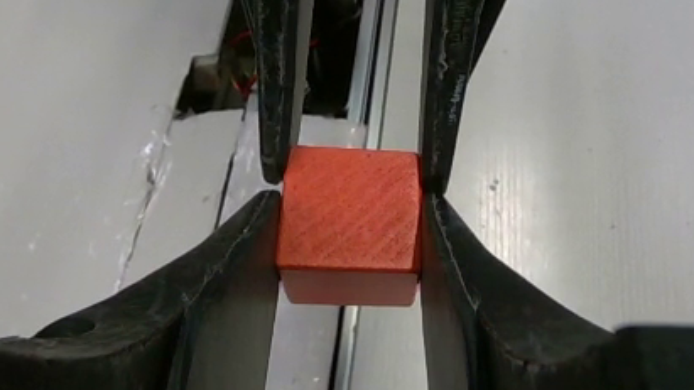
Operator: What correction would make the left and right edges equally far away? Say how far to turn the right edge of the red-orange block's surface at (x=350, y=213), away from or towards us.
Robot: 0 degrees.
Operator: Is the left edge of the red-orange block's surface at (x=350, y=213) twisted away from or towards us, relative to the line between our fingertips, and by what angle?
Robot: Towards by 2 degrees.
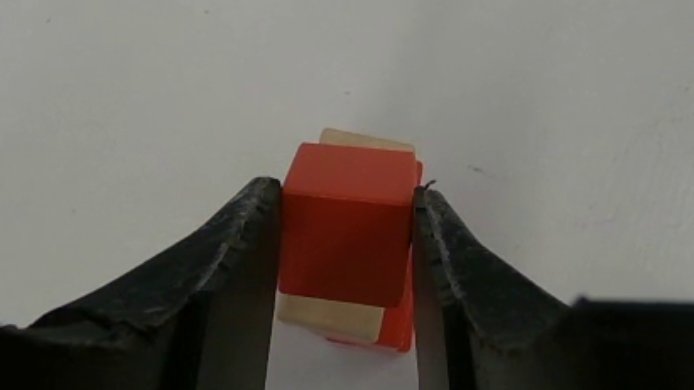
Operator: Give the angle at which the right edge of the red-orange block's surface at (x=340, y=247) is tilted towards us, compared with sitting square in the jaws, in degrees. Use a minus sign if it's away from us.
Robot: 4
